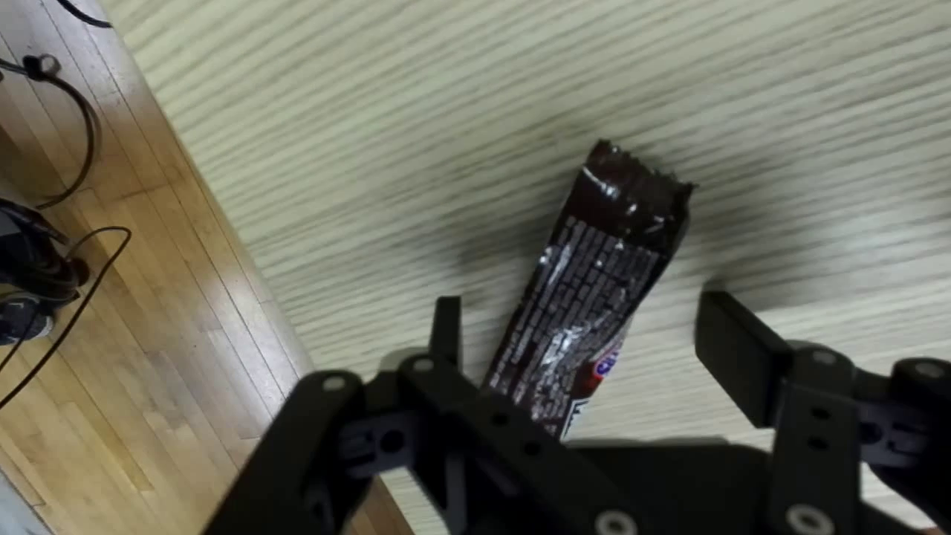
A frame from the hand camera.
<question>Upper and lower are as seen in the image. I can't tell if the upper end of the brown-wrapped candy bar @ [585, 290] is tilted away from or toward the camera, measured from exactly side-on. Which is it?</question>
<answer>Toward</answer>
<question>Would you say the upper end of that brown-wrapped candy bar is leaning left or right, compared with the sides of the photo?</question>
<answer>Right</answer>
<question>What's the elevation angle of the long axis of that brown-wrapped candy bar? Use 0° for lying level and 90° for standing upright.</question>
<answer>3 degrees</answer>
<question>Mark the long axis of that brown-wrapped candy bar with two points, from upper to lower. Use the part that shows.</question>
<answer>[649, 156] and [524, 421]</answer>
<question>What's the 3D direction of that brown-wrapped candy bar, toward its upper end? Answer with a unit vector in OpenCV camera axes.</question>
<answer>x=0.31, y=-0.85, z=-0.42</answer>
